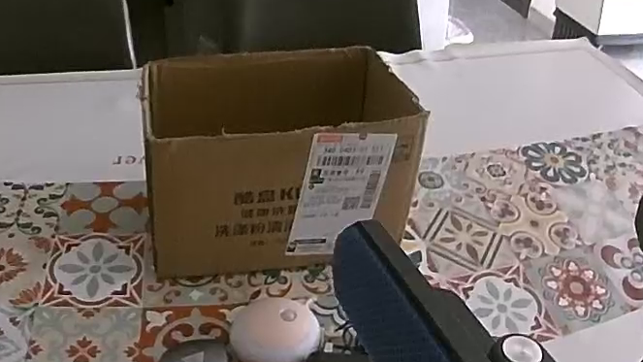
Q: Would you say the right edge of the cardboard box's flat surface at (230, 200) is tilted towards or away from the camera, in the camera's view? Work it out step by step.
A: Normal (right, down, forward): (0.25, 0.59, -0.76)
Result: Away
